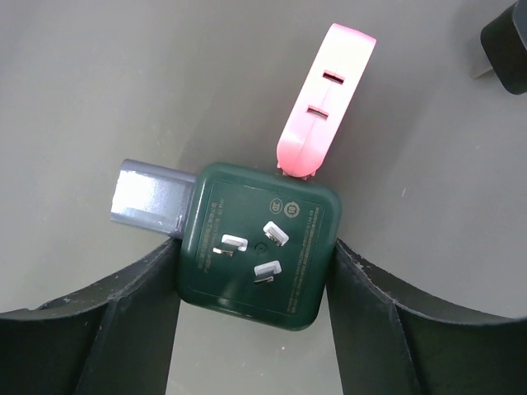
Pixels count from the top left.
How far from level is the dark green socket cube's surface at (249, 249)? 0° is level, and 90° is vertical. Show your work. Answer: Normal (right, down, forward): [-0.05, 0.06, -1.00]
Up: [-0.12, 0.07, -0.99]
Result: 4 degrees.
